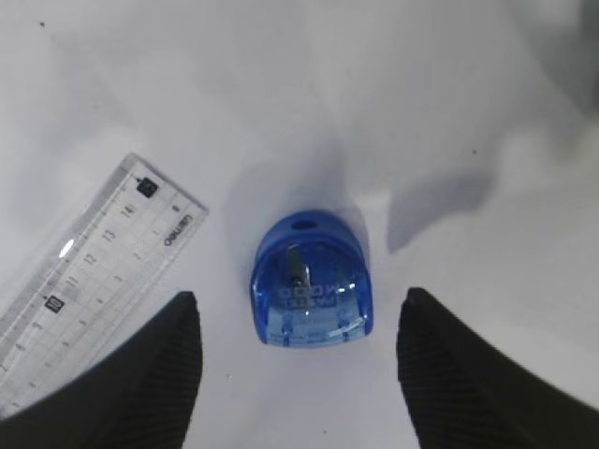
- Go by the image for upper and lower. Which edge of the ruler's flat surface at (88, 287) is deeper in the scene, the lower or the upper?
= The lower edge.
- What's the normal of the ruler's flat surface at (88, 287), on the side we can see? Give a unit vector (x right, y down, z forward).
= x=-0.01, y=0.36, z=-0.93
